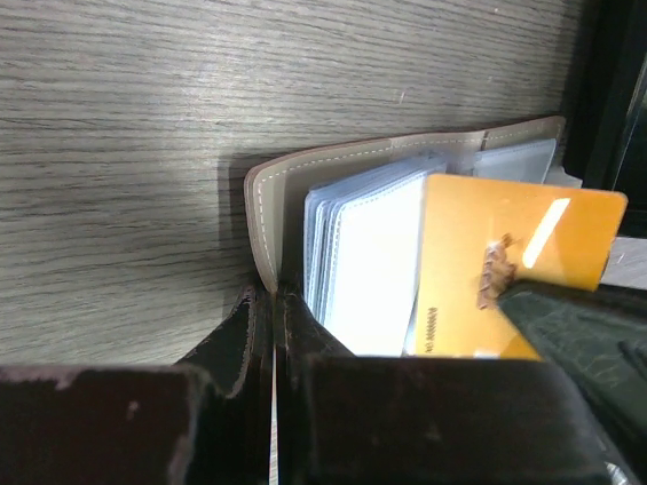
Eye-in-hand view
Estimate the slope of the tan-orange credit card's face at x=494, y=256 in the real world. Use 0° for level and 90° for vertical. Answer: 55 deg
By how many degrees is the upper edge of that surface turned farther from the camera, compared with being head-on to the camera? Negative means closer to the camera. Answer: -26
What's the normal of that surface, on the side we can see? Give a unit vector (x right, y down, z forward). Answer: (-0.34, 0.41, -0.85)
